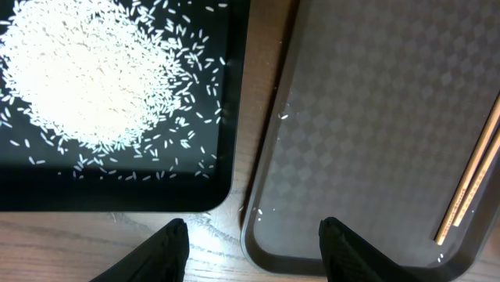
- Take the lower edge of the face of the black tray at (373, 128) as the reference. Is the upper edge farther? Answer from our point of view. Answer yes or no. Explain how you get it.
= Normal (right, down, forward): (0.19, 0.22, -0.96)
Result: No
